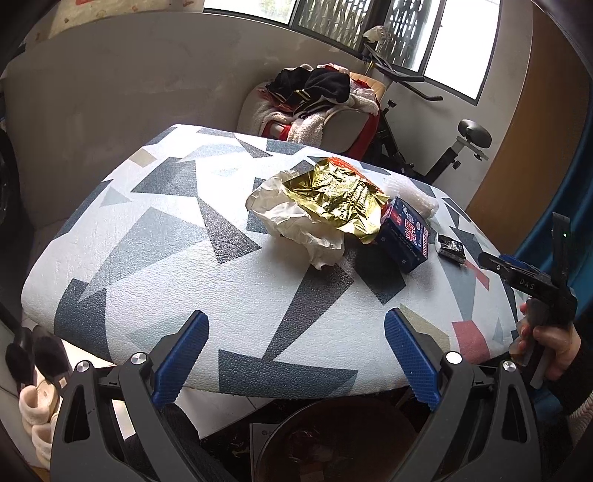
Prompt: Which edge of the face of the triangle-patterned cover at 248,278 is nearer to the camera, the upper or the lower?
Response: The lower edge

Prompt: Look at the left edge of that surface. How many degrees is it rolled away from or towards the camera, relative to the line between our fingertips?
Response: Towards the camera by 13 degrees

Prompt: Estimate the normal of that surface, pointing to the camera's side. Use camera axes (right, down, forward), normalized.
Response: (0.24, -0.73, -0.64)

